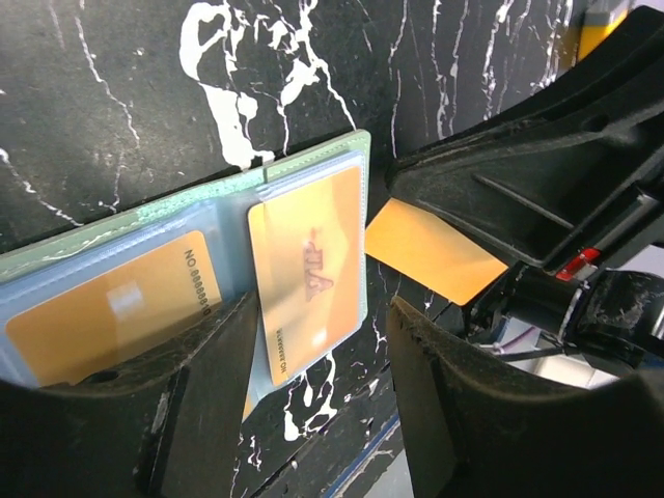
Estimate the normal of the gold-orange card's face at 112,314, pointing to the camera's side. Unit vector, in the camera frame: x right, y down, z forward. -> x=0.73, y=0.27, z=-0.63
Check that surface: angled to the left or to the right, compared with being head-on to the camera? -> Right
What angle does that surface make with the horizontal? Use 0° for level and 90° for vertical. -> 4 degrees
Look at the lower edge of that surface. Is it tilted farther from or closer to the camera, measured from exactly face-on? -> Farther
